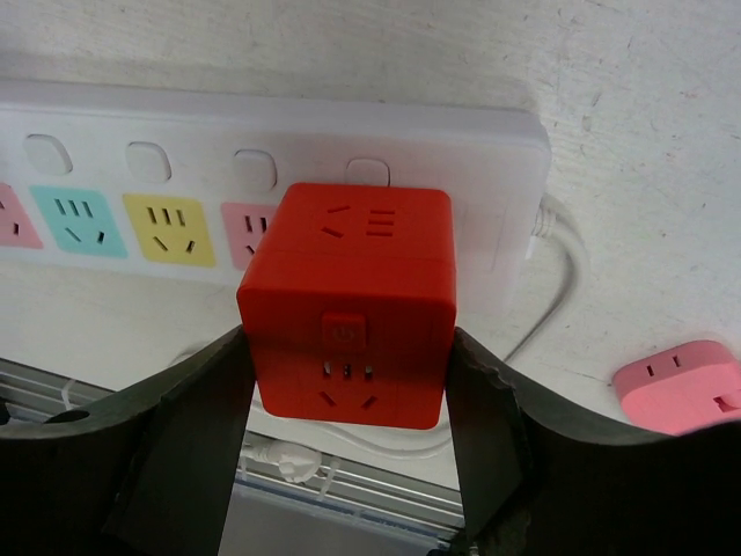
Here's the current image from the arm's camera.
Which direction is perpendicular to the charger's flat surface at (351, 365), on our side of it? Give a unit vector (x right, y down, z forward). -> (-0.08, 0.60, -0.79)
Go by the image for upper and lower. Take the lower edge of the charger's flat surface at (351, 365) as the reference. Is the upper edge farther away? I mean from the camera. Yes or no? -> No
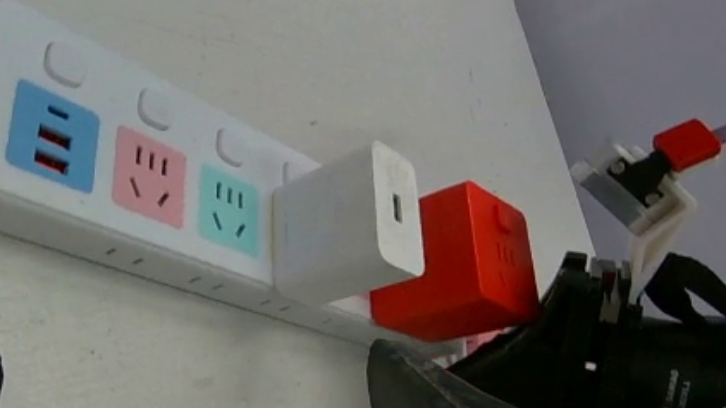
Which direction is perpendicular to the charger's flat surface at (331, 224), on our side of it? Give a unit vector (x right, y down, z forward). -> (-0.59, -0.15, -0.79)
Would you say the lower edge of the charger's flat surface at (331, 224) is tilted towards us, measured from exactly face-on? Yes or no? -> Yes
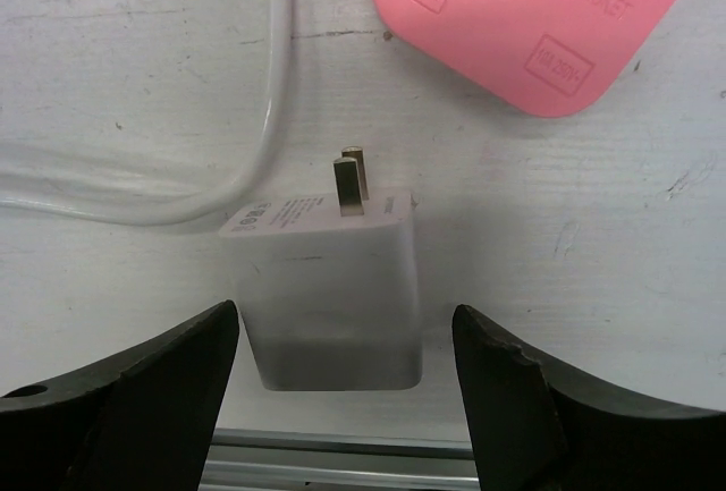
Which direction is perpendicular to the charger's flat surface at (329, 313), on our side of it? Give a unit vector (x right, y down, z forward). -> (-0.12, 0.41, -0.90)
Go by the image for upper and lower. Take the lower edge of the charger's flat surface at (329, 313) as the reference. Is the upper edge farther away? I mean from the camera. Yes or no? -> No
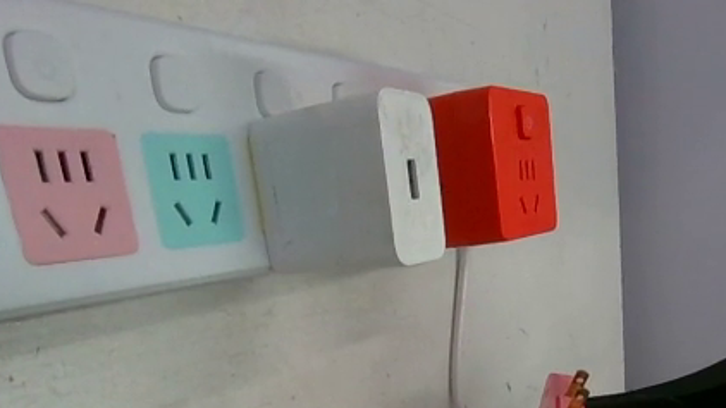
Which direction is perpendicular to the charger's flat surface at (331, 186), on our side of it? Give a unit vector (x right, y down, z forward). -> (-0.61, 0.04, -0.79)
